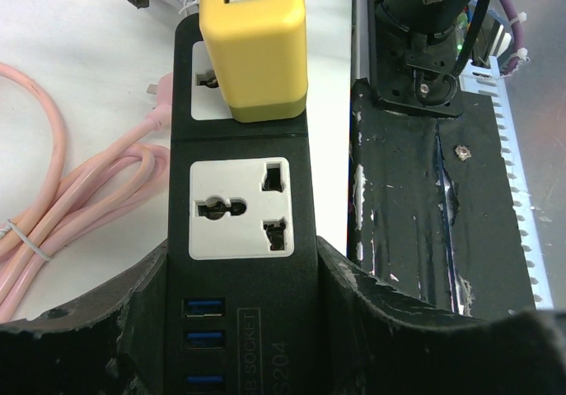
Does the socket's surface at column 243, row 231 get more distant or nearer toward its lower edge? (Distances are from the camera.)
nearer
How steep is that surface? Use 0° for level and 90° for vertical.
14°
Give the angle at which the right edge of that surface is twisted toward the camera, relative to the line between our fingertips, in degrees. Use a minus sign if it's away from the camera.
2
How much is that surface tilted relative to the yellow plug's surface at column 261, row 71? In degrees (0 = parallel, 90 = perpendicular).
85°
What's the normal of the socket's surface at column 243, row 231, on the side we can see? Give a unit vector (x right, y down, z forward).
(0.05, -0.24, -0.97)
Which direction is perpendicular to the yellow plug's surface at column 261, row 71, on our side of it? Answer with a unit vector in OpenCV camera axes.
(0.05, 0.95, -0.32)
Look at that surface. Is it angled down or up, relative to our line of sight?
down
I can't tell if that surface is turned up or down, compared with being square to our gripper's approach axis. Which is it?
down
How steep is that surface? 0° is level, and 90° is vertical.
85°
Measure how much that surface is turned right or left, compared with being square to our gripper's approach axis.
1° right
